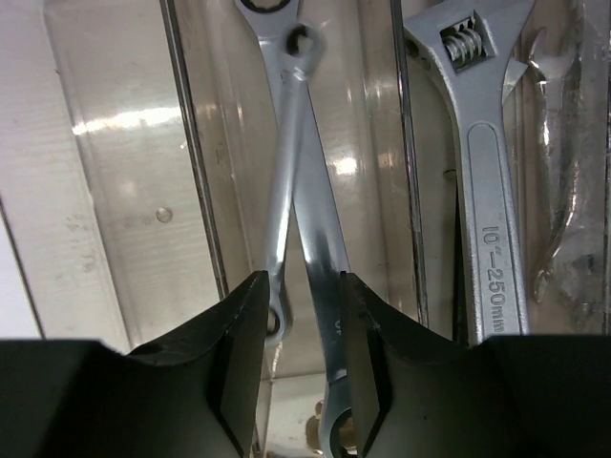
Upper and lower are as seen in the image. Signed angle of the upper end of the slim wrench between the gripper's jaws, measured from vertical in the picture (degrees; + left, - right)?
-5
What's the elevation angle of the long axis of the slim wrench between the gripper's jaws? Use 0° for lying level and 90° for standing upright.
12 deg
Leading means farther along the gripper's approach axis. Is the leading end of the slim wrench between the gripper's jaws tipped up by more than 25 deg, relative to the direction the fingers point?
yep
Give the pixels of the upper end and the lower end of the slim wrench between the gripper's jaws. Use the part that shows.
(x=299, y=23) and (x=270, y=345)
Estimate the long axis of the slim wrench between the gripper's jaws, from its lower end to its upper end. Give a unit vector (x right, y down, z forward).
(0.09, -1.00, 0.00)
